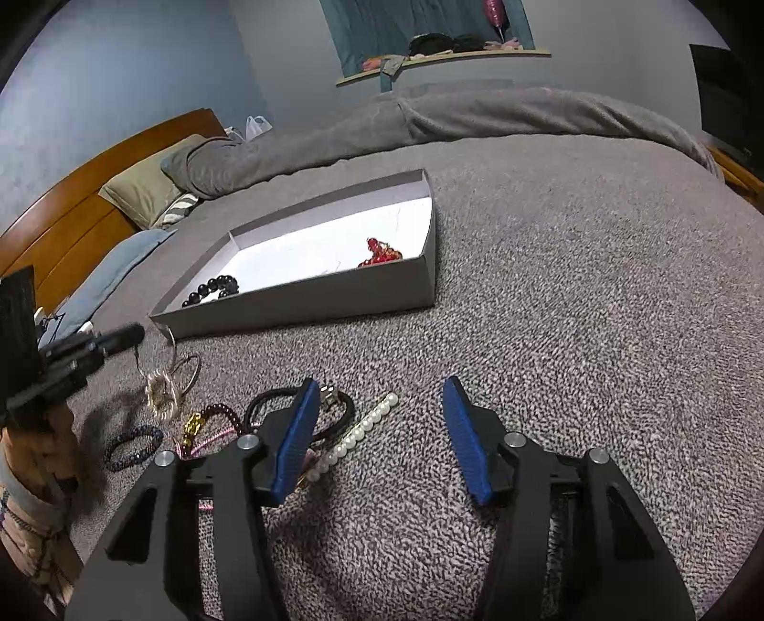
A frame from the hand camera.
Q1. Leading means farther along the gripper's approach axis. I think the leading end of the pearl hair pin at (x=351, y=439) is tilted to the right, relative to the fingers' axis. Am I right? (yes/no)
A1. Yes.

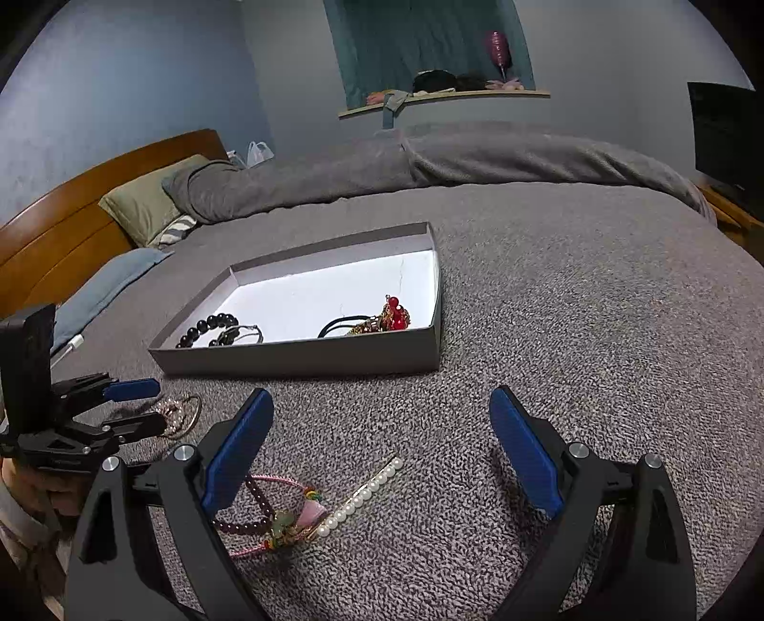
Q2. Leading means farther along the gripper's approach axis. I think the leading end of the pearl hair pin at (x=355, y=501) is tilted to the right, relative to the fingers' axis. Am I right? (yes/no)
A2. Yes.

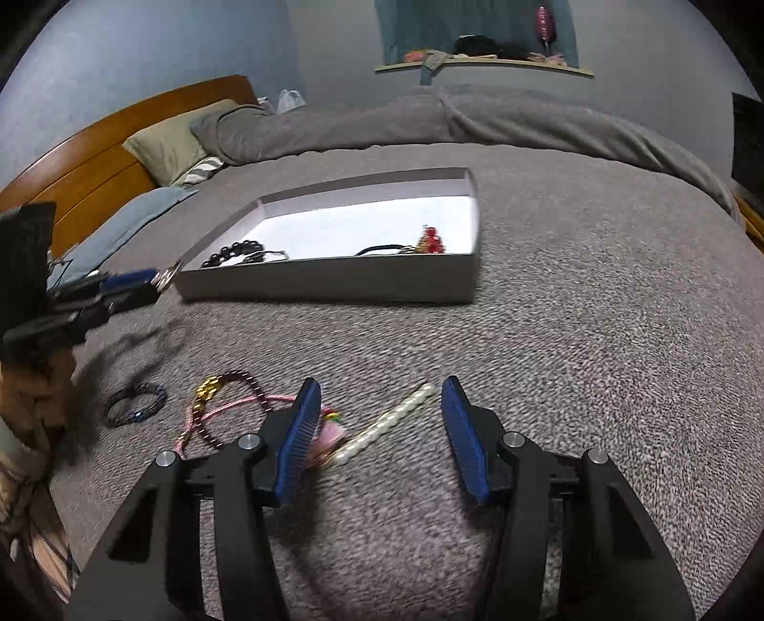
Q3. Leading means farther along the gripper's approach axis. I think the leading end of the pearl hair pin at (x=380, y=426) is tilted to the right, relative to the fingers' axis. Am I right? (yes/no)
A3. Yes.

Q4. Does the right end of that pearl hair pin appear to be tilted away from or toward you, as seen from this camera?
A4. Away.

